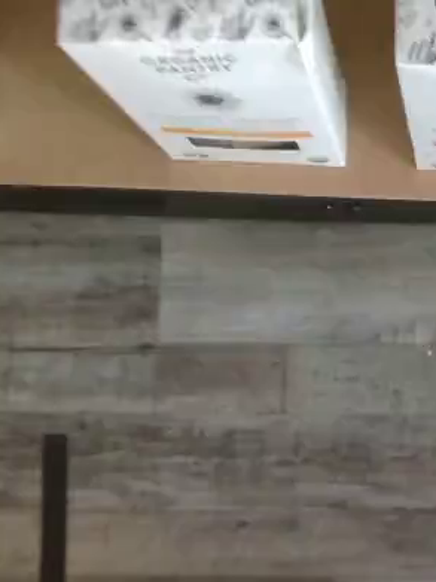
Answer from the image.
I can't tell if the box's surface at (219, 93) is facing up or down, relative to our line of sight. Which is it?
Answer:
down
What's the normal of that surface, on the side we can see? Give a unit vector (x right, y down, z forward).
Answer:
[-0.05, 0.98, -0.18]
